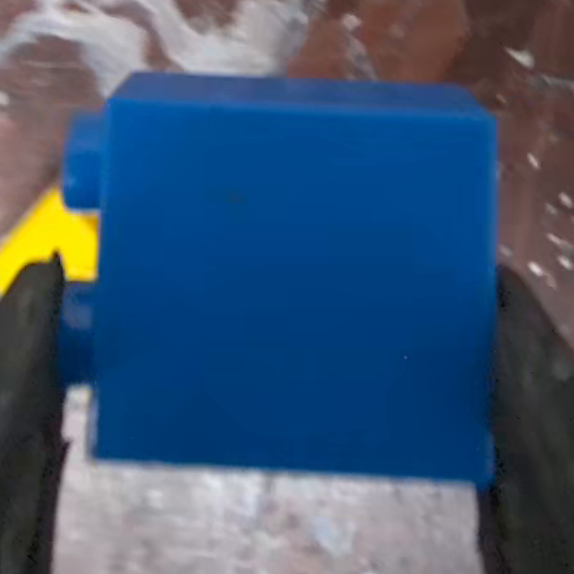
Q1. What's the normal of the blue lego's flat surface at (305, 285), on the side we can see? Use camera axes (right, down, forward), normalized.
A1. [-0.05, 0.43, -0.90]

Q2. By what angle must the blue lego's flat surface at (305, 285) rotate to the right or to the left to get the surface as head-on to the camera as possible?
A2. turn it 2 degrees to the right

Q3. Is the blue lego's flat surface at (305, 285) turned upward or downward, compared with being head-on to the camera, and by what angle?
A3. 25 degrees downward

